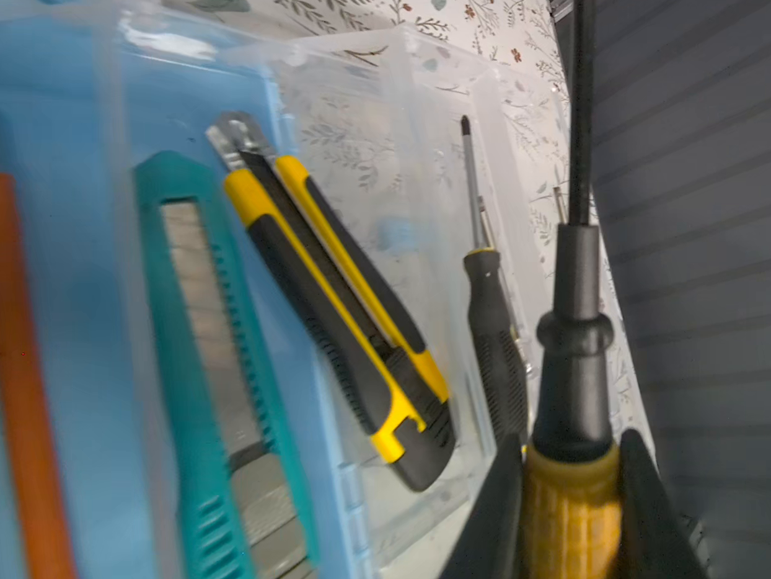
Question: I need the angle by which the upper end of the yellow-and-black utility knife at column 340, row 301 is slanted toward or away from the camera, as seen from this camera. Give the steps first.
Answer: Ends: upper column 223, row 113; lower column 446, row 469
Axis, lower to upper (right, down, forward): x=-0.53, y=-0.85, z=-0.04
Result: 1° toward

